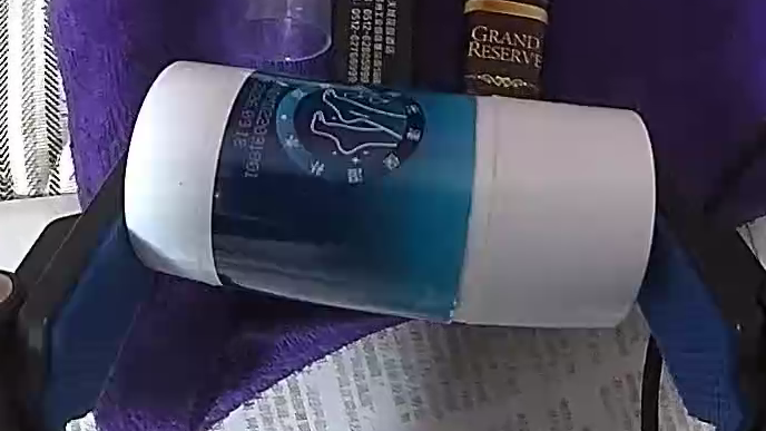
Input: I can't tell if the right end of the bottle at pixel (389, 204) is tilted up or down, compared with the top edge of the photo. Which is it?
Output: Down
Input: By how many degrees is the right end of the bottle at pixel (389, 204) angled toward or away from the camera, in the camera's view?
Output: 0°
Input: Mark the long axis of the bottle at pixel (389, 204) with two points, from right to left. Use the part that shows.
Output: (652, 232) and (128, 151)
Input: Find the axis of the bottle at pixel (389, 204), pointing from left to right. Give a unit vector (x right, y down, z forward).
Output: (0.99, 0.16, -0.01)
